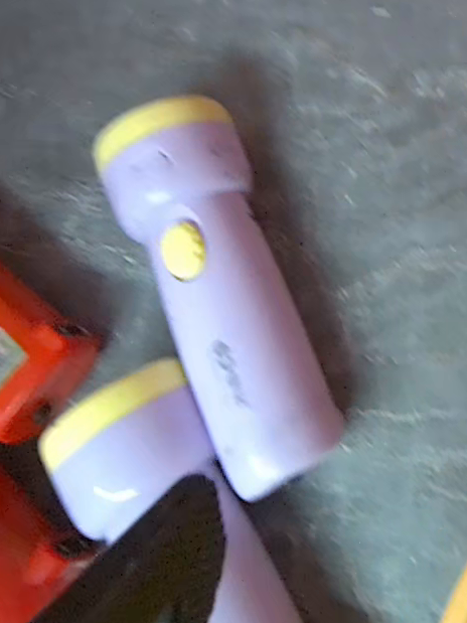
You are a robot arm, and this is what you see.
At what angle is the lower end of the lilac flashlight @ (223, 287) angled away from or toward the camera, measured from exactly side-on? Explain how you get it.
Ends: lower (292, 478); upper (156, 100)
Axis, upper to lower (right, down, forward): (0.37, 0.91, -0.20)
Result: 14 degrees toward
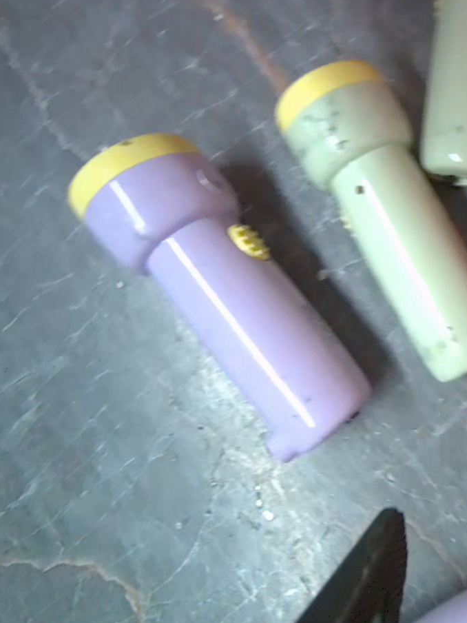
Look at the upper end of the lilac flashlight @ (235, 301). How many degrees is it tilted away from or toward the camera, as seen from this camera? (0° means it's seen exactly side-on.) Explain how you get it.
Ends: upper (115, 144); lower (335, 430)
Axis, lower to upper (right, down, forward): (-0.57, -0.79, 0.22)
Result: 15 degrees away
